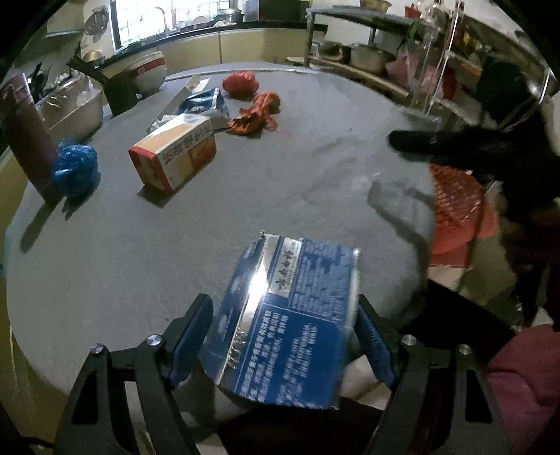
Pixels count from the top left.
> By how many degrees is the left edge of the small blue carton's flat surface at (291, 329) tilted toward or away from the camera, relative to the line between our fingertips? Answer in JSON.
{"direction": "away", "degrees": 2}
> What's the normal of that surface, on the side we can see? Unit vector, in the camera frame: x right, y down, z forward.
(-0.02, -0.56, -0.83)
